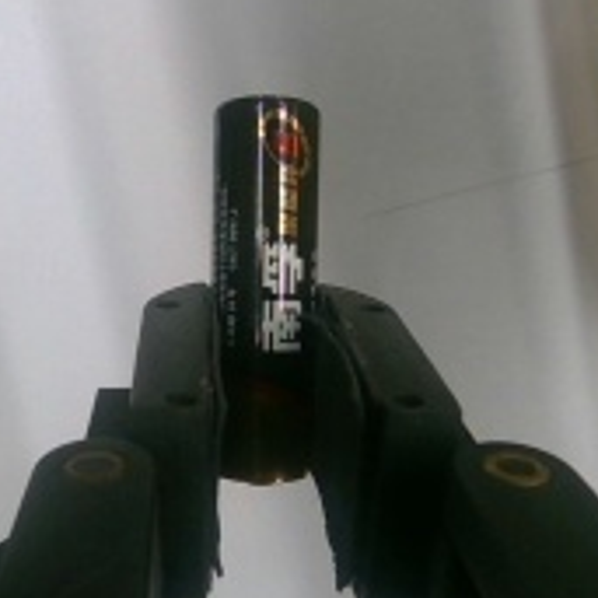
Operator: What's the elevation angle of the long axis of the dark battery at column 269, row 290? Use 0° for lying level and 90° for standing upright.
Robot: 10°
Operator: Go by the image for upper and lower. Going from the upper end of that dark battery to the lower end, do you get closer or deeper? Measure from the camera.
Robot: Deeper
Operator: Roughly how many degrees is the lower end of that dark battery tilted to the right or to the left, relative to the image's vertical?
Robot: Left by 1°
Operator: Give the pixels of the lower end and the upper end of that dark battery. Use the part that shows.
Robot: column 265, row 480 and column 272, row 95
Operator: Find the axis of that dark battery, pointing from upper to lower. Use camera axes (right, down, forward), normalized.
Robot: (-0.02, 0.97, 0.26)
